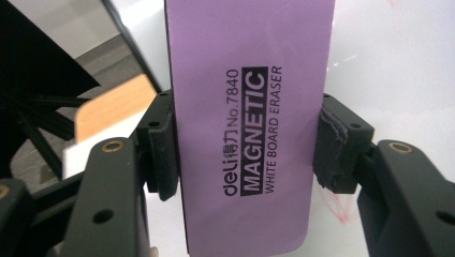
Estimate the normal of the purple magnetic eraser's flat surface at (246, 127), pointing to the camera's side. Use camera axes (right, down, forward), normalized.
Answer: [0.13, 0.31, -0.94]
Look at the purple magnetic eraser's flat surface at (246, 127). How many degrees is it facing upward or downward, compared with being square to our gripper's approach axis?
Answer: 1 degree downward
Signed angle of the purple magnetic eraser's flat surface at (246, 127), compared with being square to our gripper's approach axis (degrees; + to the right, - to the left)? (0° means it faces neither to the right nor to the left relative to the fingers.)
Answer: 7
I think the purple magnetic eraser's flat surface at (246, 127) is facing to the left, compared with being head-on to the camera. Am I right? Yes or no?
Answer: no
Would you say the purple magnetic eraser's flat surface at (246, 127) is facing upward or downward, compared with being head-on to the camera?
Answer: downward
